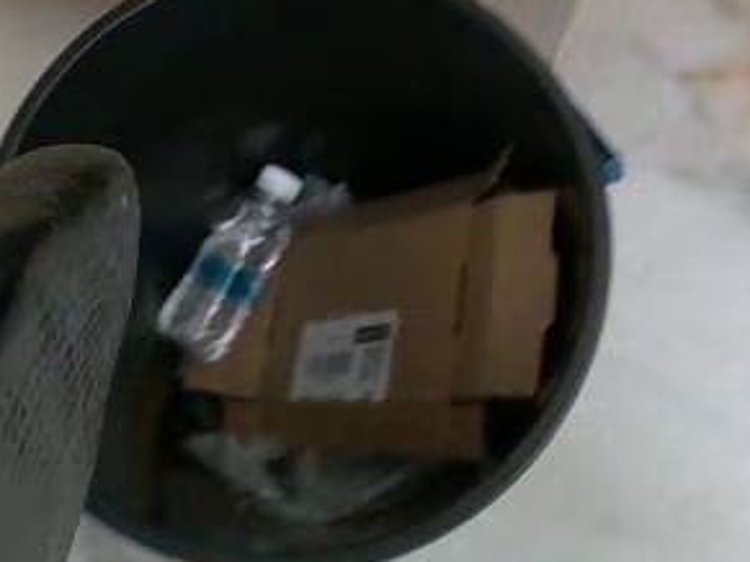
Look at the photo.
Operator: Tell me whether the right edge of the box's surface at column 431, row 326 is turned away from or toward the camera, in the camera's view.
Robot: toward
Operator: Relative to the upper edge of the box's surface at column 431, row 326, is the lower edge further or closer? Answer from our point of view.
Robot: closer
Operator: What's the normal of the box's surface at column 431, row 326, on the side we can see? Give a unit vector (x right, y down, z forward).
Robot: [-0.81, -0.21, -0.54]
